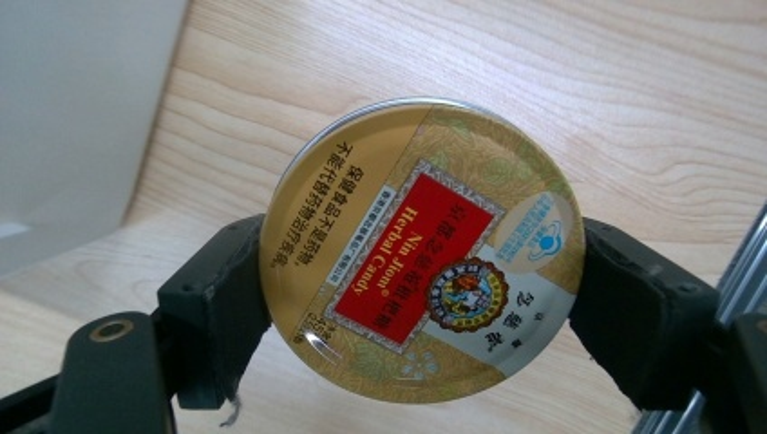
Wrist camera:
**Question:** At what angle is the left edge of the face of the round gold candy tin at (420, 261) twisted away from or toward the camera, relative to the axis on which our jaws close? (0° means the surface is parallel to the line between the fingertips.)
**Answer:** 0°

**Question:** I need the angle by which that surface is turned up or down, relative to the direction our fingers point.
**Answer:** 0°

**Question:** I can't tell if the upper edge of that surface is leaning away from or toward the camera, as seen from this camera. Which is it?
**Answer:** Toward

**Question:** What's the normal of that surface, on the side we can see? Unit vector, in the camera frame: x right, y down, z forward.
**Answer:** x=0.01, y=0.30, z=-0.95

